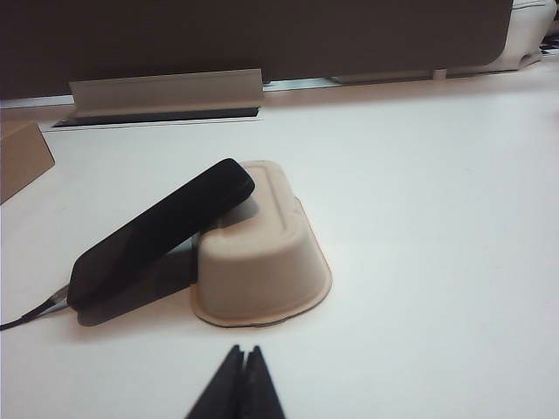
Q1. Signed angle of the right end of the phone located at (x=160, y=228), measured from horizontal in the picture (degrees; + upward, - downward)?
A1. 36

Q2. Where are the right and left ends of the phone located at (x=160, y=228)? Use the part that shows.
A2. (x=243, y=167) and (x=64, y=299)

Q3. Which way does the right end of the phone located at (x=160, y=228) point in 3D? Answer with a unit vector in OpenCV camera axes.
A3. [0.79, -0.61, 0.12]

